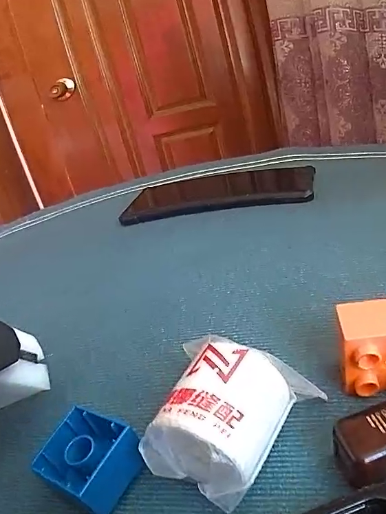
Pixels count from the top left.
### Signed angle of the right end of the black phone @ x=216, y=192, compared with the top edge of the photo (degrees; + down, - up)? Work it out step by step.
Ends: right x=316, y=183; left x=117, y=212
Result: -8

